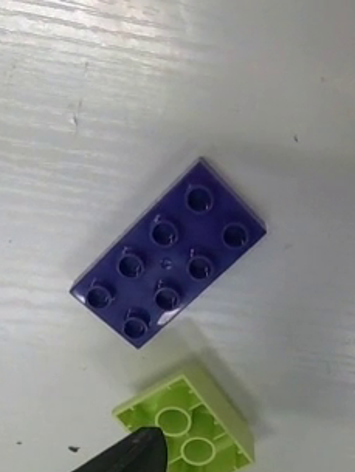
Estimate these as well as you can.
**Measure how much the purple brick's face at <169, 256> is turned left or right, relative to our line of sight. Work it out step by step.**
Normal (right, down, forward): x=-0.07, y=0.29, z=-0.96
Result: 5 degrees left

